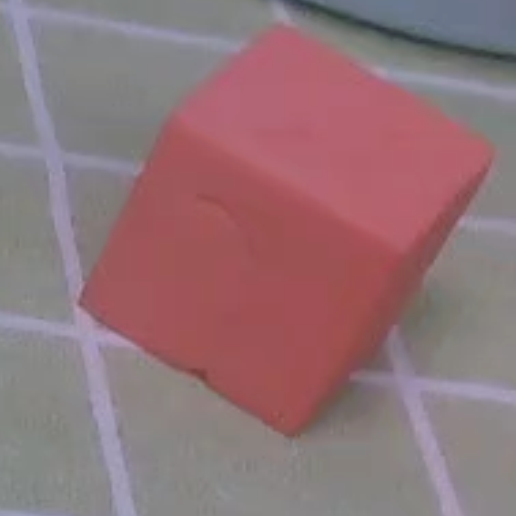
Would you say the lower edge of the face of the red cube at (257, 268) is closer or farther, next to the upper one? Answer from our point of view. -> Farther
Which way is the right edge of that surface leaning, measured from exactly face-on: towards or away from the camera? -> Towards
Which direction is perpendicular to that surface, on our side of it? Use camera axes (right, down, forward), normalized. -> (-0.38, 0.38, -0.85)
